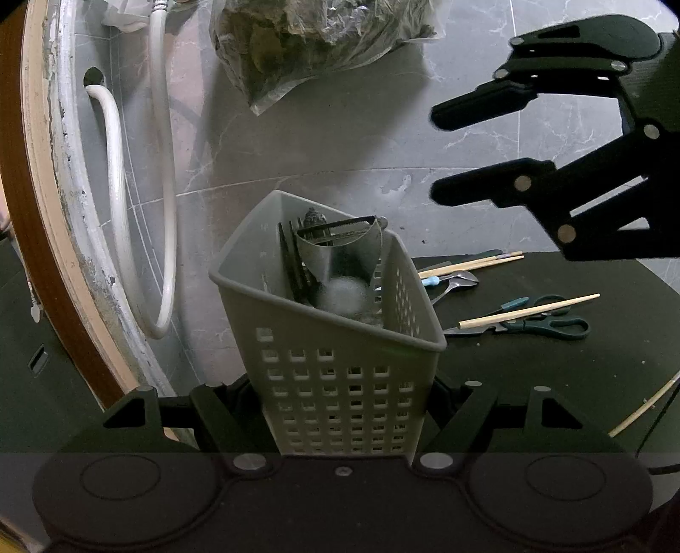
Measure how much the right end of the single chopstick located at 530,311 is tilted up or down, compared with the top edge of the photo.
13° up
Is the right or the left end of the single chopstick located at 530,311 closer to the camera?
left
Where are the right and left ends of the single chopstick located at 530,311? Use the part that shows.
600,294 and 458,326
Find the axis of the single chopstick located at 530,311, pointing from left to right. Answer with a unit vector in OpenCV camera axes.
x=0.99, y=-0.13, z=0.10
